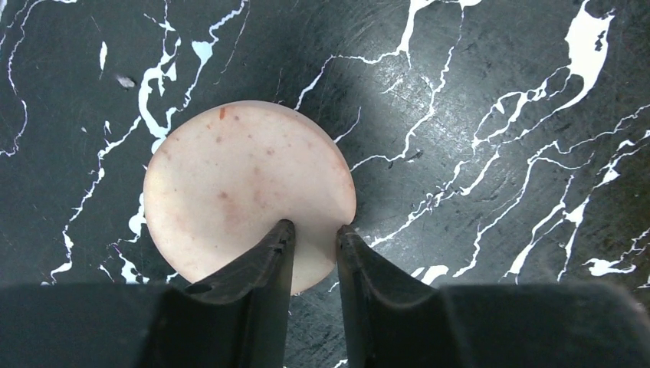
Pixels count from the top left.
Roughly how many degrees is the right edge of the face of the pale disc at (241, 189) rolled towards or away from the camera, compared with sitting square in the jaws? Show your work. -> Normal (right, down, forward): [-0.02, 0.37, -0.93]
Line between the fingertips: [1.00, 0.00, 0.02]
Result: towards by 2°
